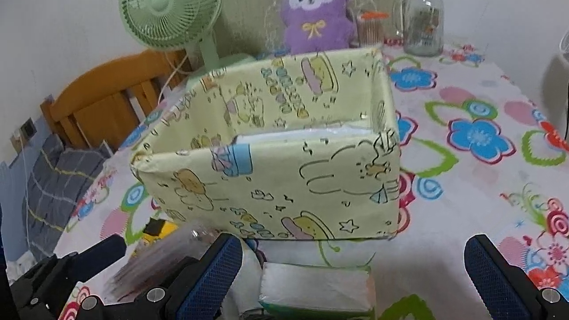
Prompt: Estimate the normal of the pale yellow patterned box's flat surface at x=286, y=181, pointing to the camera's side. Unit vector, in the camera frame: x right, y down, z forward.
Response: (-0.18, 0.66, -0.73)

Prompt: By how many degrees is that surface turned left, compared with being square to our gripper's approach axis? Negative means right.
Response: 0

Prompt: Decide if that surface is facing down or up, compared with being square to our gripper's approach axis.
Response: down

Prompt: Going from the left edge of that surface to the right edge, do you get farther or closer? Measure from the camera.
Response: closer

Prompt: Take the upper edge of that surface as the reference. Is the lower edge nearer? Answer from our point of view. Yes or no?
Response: no

